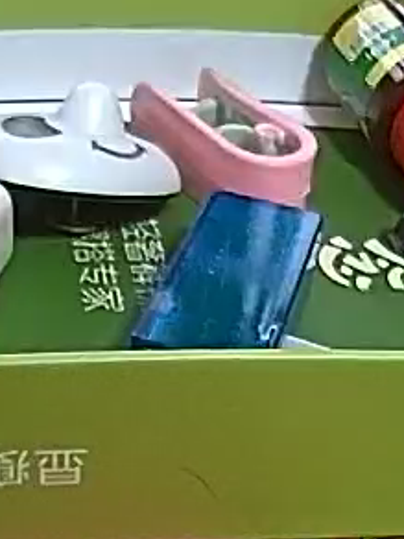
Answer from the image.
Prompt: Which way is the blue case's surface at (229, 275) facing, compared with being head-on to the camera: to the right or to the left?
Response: right

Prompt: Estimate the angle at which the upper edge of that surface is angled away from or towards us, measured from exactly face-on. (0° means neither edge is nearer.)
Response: 53° away

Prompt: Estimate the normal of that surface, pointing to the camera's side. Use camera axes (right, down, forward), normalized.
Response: [0.13, -0.80, -0.59]

